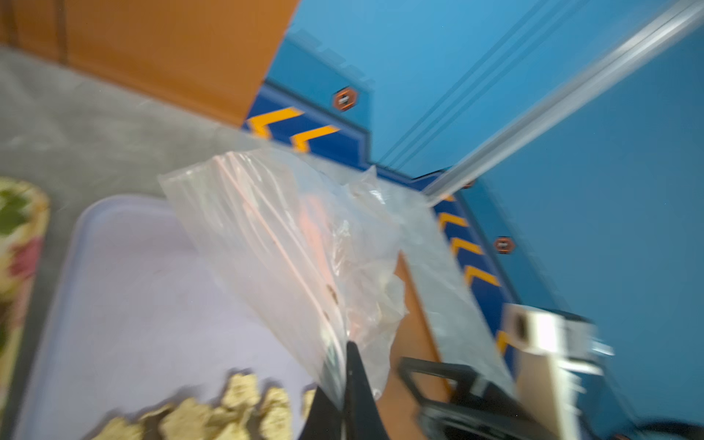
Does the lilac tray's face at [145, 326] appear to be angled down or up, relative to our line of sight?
Up

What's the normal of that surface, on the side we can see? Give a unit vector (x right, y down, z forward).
(0.64, -0.50, -0.59)

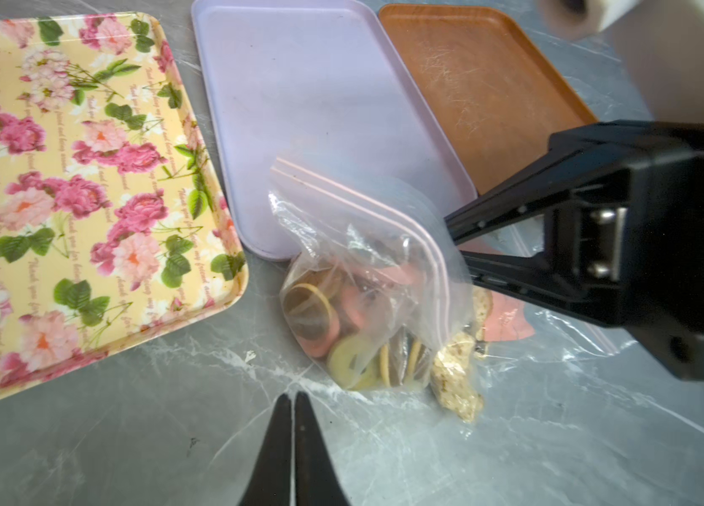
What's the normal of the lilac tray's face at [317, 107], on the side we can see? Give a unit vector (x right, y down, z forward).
(0.34, -0.41, -0.85)

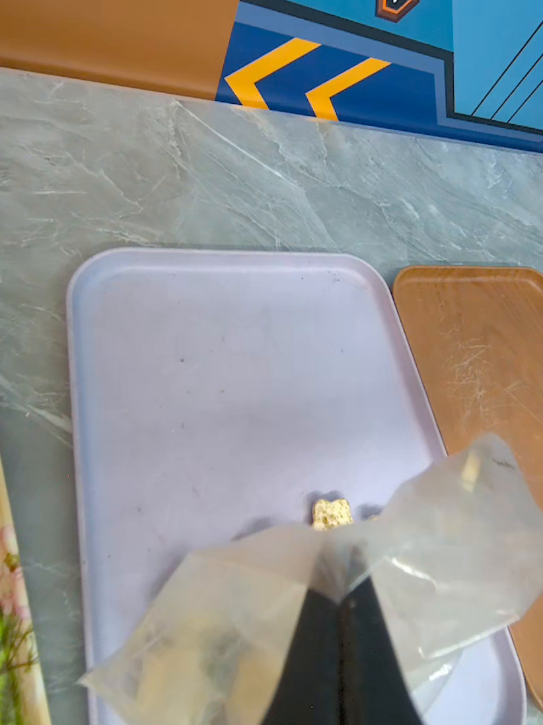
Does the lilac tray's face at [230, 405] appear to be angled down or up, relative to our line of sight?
Up

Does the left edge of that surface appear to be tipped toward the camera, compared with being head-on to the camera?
Yes

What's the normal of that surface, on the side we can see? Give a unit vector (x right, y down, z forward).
(0.32, -0.39, -0.86)

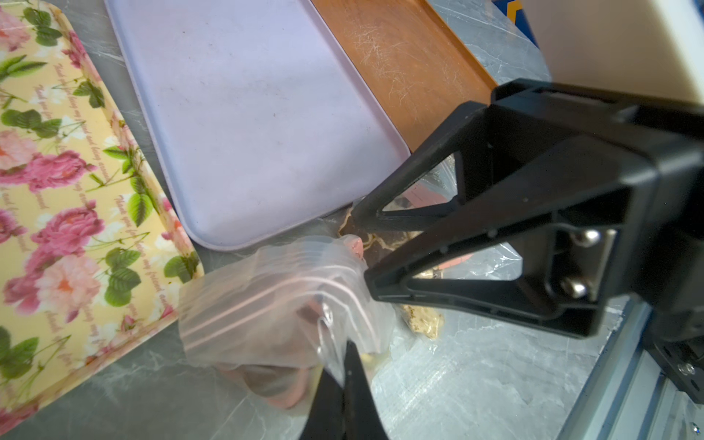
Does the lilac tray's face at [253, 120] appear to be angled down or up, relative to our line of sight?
Up

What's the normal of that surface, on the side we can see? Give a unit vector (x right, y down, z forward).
(0.30, -0.41, -0.86)

